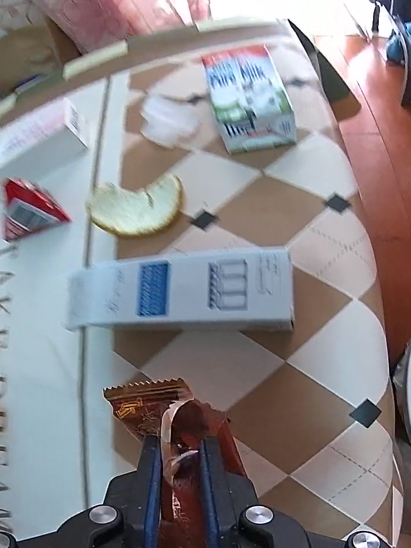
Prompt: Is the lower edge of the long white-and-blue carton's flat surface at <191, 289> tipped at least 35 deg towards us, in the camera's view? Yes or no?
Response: No

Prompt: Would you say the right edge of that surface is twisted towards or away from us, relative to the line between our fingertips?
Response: Towards

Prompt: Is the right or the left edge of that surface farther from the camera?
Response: Left

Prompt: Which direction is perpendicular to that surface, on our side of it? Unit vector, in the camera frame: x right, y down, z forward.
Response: [-0.27, -0.32, -0.91]

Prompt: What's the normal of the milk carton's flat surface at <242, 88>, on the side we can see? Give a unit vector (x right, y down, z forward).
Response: [-0.27, -0.34, -0.90]

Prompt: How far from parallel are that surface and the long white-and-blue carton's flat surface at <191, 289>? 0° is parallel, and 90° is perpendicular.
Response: 1 deg

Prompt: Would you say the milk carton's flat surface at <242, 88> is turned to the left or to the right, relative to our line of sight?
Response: Left

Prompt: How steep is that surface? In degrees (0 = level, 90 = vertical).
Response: 1 deg

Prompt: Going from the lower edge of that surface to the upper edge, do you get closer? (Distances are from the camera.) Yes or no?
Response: No

